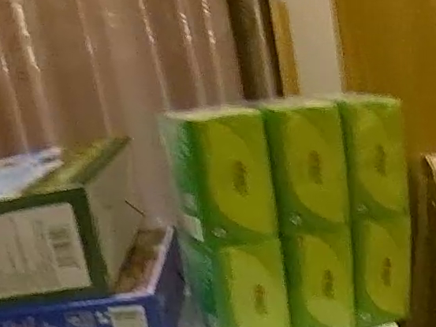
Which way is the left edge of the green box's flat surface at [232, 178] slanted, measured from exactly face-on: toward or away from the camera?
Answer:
Toward the camera.
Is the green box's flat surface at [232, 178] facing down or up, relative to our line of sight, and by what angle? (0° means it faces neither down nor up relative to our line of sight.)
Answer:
9 deg down.
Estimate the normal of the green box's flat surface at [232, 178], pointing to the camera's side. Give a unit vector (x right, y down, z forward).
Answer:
(0.29, 0.12, -0.95)
